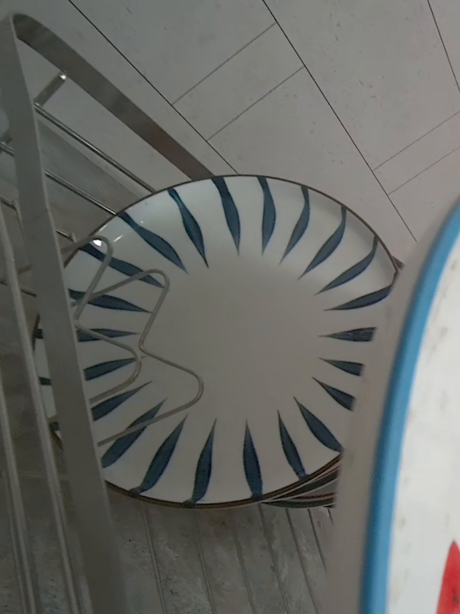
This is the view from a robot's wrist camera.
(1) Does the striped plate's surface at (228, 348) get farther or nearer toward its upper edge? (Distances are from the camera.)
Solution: Farther.
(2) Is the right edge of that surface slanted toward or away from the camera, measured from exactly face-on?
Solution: Toward.
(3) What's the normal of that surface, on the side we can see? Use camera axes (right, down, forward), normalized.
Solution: x=-0.32, y=-0.51, z=-0.79
